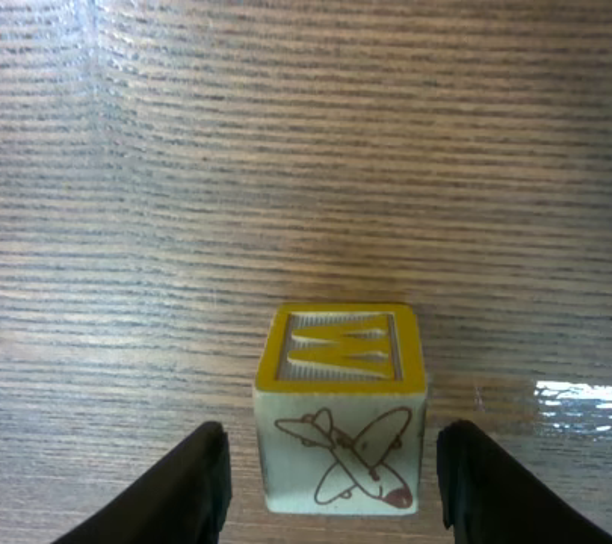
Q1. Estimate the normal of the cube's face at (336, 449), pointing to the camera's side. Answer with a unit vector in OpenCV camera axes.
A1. x=-0.09, y=0.29, z=-0.95

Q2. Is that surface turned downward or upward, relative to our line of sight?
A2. Down

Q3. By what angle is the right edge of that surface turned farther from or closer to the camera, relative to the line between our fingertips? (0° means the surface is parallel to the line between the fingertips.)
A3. 1° closer

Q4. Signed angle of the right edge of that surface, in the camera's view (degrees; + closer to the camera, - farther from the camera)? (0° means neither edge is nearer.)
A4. 2

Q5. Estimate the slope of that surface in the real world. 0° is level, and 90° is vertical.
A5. 9°

